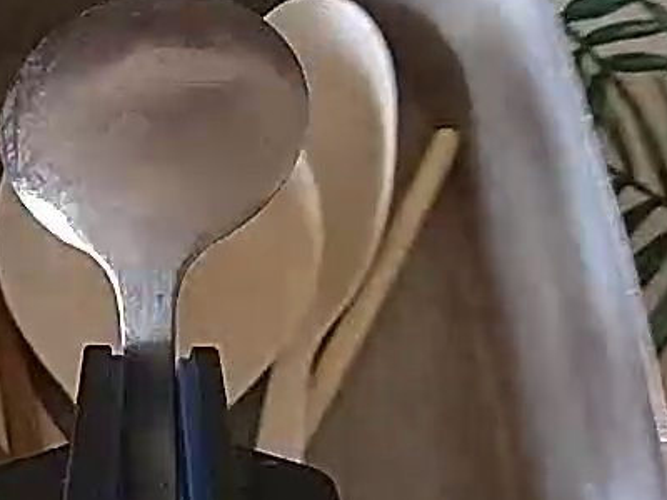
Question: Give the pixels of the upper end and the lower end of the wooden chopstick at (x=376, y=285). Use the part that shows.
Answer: (x=452, y=128) and (x=295, y=441)

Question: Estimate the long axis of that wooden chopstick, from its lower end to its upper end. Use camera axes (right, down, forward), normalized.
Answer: [0.43, -0.82, 0.38]

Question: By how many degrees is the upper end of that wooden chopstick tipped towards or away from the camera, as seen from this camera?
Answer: 23° away

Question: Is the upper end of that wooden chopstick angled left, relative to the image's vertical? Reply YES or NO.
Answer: NO

